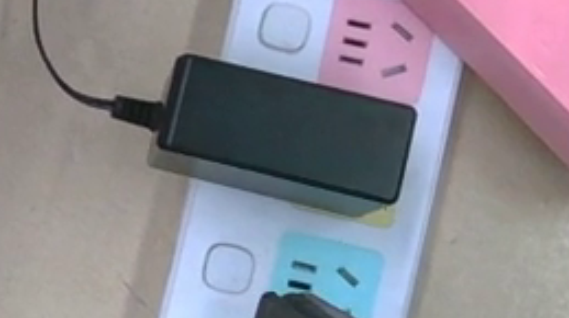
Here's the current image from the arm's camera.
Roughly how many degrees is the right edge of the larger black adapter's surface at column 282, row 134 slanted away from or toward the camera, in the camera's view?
Away by 8°
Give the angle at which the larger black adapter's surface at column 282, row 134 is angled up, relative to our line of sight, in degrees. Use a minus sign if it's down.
7
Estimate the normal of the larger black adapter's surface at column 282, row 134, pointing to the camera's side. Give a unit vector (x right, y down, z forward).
(0.13, -0.10, -0.99)
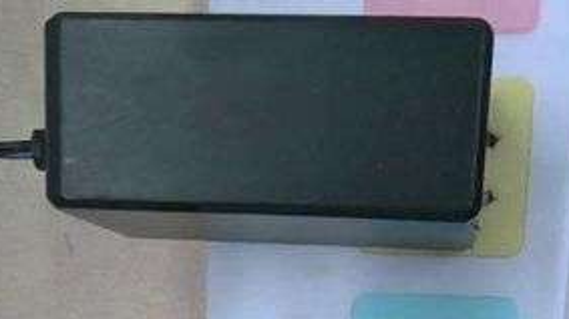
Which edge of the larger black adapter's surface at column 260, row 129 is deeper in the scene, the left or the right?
Left
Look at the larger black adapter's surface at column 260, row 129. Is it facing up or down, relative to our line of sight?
Up
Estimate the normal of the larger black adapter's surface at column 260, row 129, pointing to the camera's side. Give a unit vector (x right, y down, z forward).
(-0.19, -0.13, -0.97)
